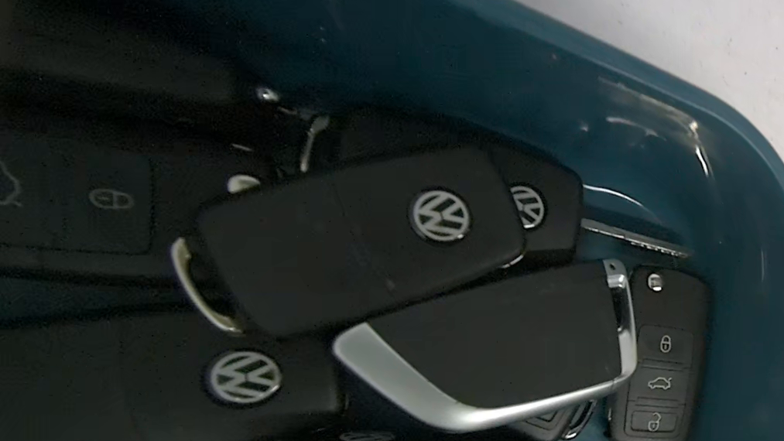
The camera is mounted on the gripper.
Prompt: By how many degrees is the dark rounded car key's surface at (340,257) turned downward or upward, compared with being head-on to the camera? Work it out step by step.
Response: Normal (right, down, forward): x=-0.04, y=-0.14, z=-0.99
Result: Upward by 5°

